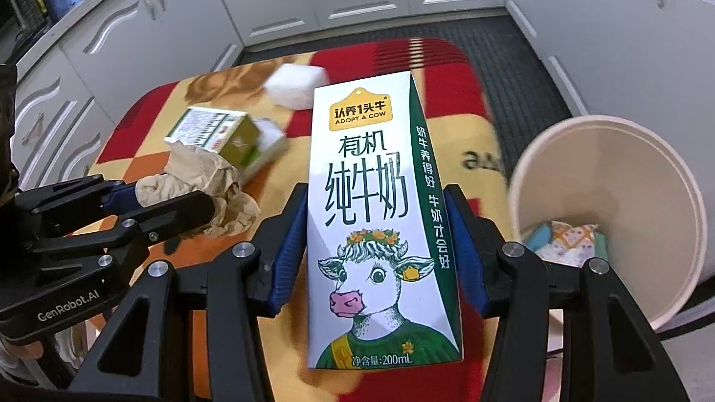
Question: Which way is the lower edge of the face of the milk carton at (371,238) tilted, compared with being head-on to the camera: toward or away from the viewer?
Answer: toward

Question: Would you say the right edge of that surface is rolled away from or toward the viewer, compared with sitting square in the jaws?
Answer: toward

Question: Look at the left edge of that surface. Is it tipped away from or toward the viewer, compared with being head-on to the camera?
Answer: away

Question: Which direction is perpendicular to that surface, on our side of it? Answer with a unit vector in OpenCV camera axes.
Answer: [-0.25, -0.37, -0.89]

